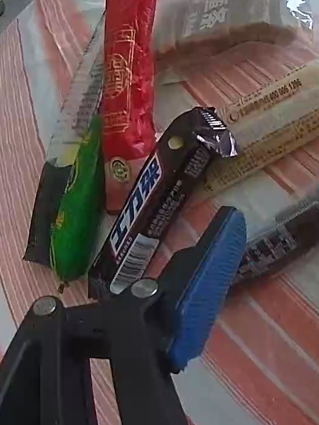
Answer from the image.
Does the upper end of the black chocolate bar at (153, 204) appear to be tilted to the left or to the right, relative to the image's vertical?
Right.

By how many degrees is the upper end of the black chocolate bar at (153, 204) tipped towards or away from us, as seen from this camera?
15° towards.

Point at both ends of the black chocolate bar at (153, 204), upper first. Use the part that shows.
(215, 108) and (100, 302)

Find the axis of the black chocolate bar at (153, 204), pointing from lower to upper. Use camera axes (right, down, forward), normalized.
[0.52, -0.82, -0.24]

